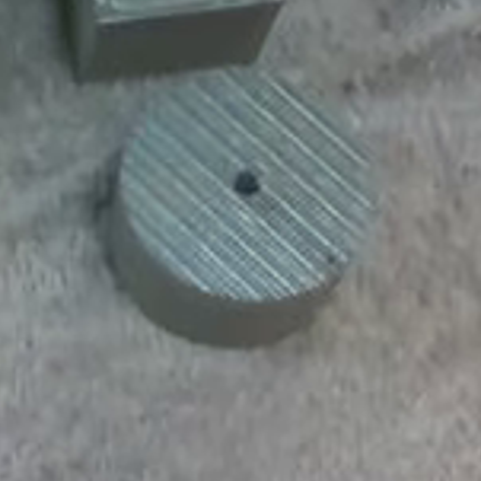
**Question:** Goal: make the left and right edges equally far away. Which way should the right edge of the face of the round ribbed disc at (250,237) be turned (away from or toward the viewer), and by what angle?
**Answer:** turn it toward the viewer by 10 deg

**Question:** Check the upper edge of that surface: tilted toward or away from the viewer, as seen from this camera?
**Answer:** away

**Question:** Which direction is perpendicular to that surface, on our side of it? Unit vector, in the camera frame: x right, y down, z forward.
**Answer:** (0.16, -0.35, -0.92)

